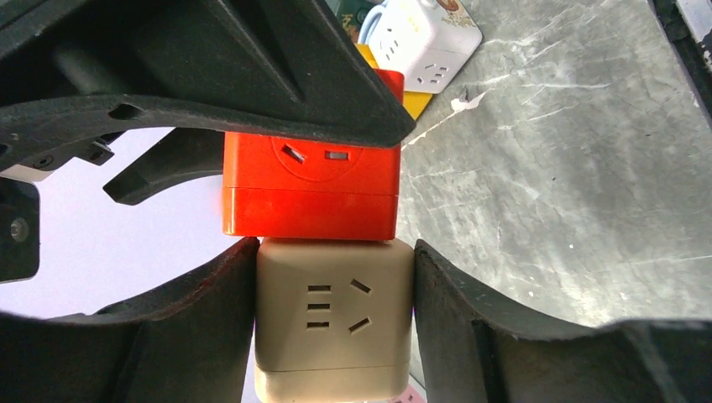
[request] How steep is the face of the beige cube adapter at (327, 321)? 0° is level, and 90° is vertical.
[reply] 62°
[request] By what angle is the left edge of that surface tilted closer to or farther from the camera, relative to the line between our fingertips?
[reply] Closer by 8°
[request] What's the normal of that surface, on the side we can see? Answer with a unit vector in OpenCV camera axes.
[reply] [0.14, 0.00, -0.99]
